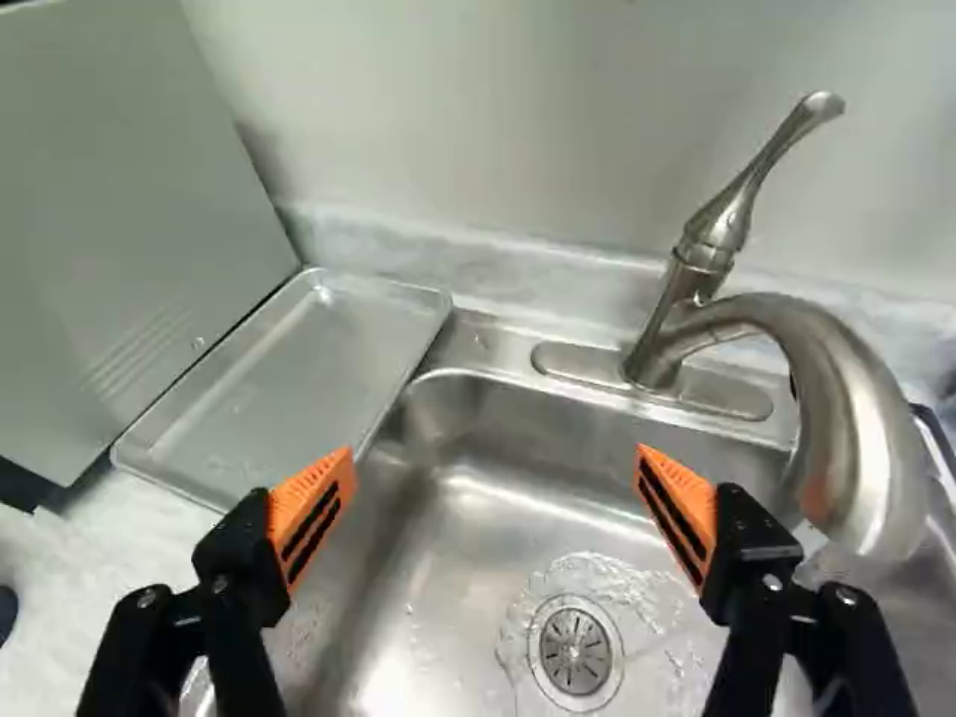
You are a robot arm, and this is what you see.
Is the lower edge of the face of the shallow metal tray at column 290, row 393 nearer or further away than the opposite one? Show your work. Normal (right, down, forward): (-0.04, -0.66, -0.75)
Result: nearer
